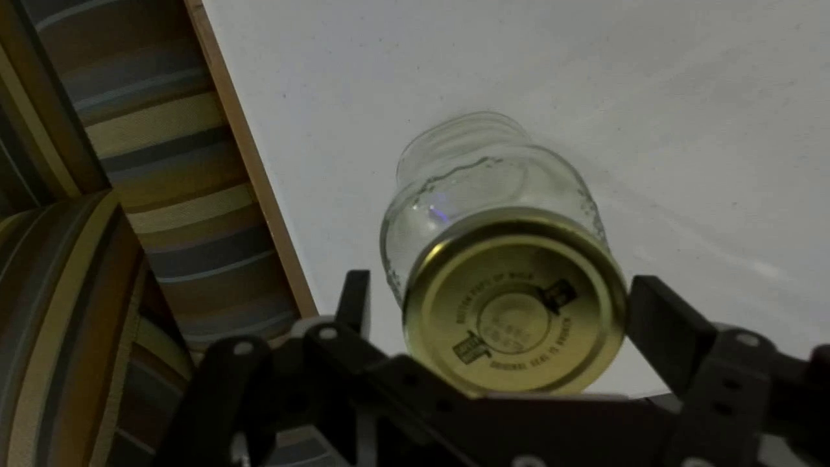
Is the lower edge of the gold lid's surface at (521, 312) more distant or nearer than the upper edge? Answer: More distant.
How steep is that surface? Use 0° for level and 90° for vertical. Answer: 4°.
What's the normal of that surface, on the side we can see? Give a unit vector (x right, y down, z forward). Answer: [-0.04, 0.31, -0.95]
